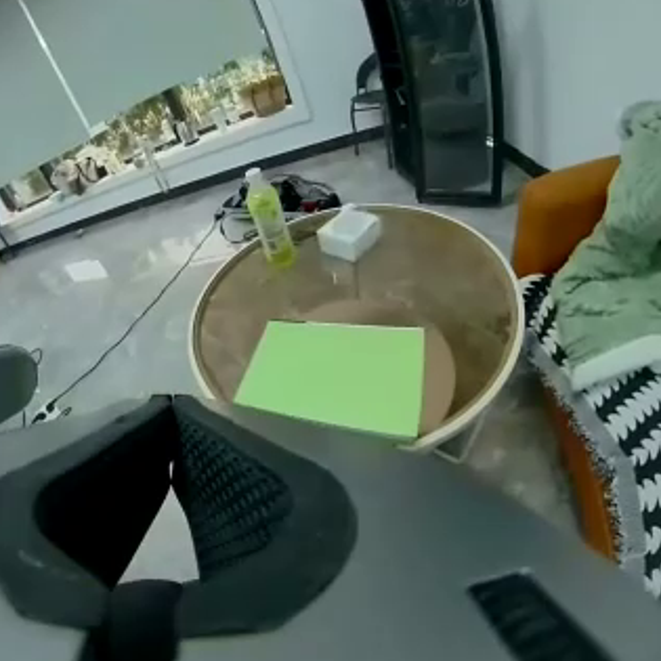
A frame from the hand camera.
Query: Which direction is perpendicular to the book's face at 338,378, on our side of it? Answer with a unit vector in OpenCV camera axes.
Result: x=-0.13, y=-0.64, z=-0.76
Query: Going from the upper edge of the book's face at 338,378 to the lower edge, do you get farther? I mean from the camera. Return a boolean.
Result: False
